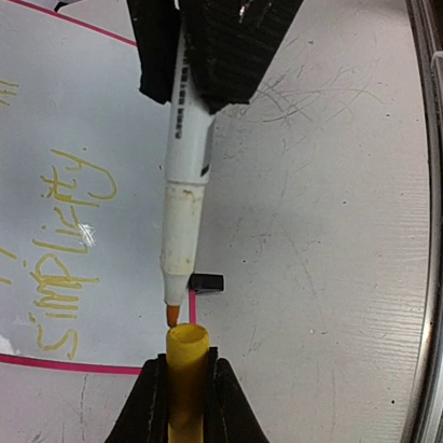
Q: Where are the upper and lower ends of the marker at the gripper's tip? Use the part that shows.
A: (192,30) and (175,326)
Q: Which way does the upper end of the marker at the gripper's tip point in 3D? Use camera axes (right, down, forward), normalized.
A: x=0.08, y=-0.96, z=-0.26
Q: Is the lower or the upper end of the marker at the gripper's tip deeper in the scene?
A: The lower end.
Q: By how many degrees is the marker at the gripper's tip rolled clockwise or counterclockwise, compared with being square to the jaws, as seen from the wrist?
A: Clockwise by 4 degrees.
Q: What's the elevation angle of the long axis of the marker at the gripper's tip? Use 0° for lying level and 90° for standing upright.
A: 34 degrees.
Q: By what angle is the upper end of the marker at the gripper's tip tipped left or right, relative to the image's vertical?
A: Right by 3 degrees.
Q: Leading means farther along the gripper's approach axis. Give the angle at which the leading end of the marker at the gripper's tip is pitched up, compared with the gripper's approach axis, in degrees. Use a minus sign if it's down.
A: 74
